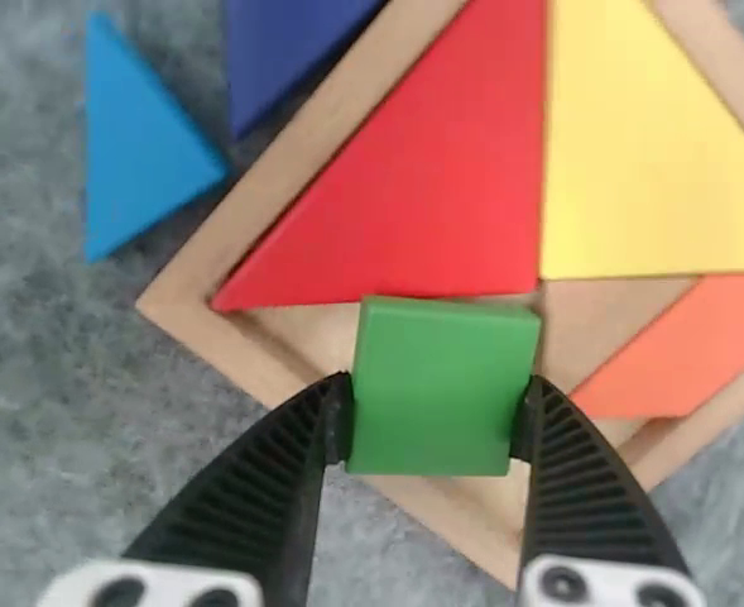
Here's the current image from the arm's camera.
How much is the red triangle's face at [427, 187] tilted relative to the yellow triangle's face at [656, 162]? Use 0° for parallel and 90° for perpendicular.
0°

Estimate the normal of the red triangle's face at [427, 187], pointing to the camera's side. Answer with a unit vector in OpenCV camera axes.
x=0.03, y=0.31, z=-0.95

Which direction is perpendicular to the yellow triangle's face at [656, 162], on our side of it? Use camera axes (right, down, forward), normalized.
x=0.03, y=0.30, z=-0.95

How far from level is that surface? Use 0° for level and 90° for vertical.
1°

